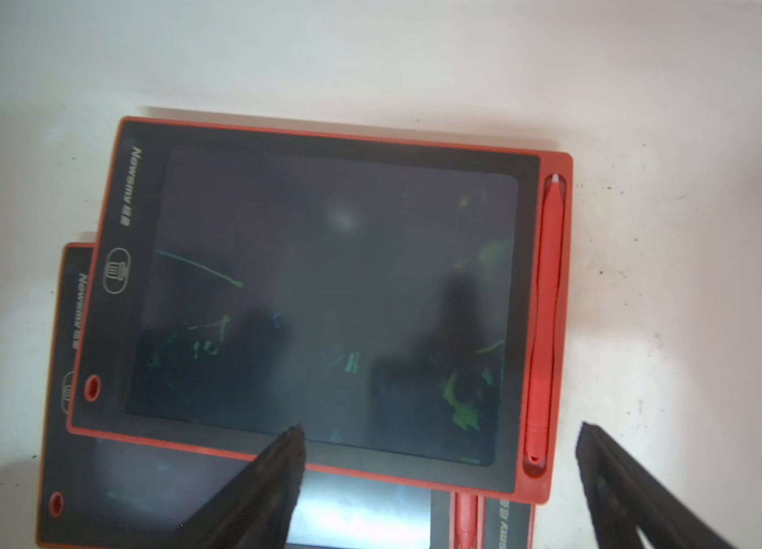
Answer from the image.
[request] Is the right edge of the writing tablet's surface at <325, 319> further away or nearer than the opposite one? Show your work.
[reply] Normal (right, down, forward): [-0.24, -0.11, -0.96]
Result: Nearer
